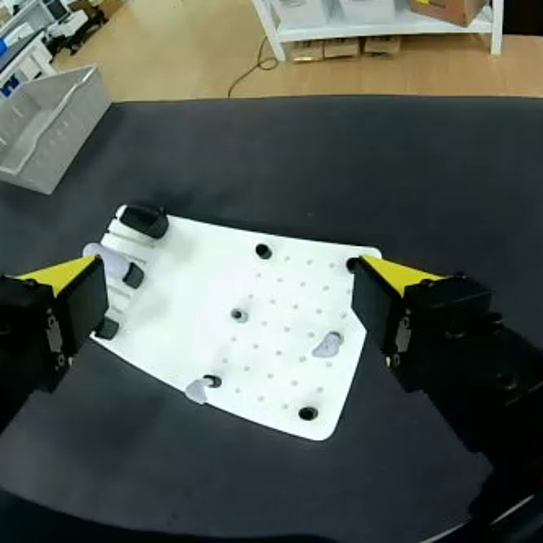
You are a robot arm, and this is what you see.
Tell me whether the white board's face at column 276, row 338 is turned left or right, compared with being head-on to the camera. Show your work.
Normal (right, down, forward): [-0.30, -0.35, -0.89]
Result: left
